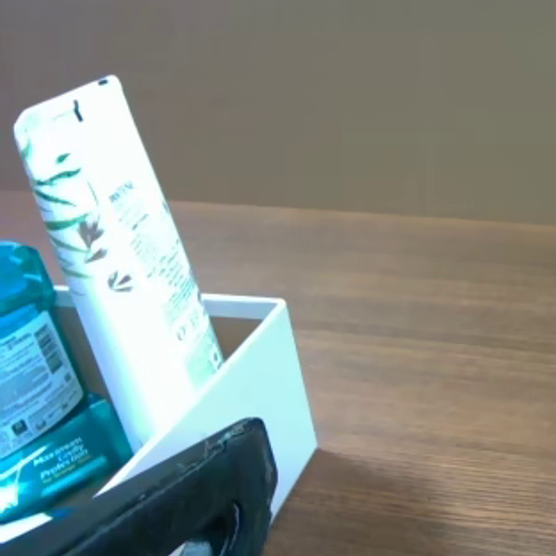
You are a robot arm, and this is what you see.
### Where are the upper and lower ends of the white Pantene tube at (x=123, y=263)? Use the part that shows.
(x=61, y=80) and (x=180, y=430)

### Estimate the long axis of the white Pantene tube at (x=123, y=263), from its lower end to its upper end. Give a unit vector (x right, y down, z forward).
x=-0.21, y=-0.91, z=-0.36

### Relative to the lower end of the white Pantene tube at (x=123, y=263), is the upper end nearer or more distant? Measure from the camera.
nearer

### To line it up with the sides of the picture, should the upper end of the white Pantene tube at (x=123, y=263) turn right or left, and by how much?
turn it 19° right

